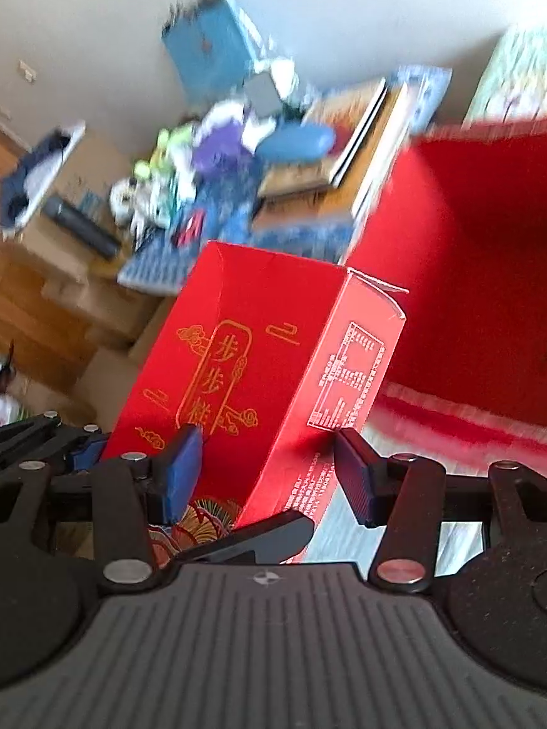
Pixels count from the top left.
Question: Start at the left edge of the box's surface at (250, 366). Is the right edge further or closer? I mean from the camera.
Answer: Closer

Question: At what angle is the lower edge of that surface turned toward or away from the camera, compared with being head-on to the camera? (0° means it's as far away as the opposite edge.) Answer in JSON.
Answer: {"direction": "toward", "degrees": 16}

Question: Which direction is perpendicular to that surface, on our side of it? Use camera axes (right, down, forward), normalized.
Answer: (-0.51, -0.23, -0.83)

